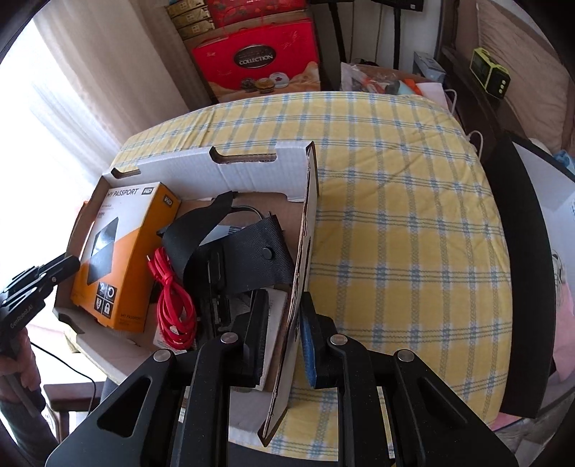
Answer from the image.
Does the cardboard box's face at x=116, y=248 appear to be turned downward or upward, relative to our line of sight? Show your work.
Normal (right, down, forward): [-0.16, -0.44, -0.88]
Result: Upward.
